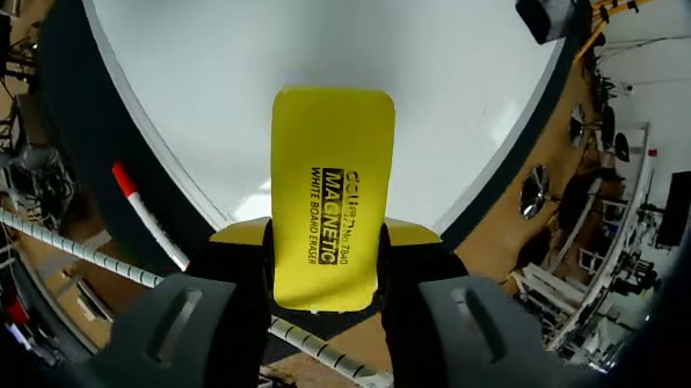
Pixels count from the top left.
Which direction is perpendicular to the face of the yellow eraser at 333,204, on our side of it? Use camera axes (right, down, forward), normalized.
x=0.09, y=0.26, z=-0.96
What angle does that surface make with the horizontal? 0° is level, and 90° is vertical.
5°.
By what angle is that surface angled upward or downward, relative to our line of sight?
18° down.
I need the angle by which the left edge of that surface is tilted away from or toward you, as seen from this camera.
2° toward.
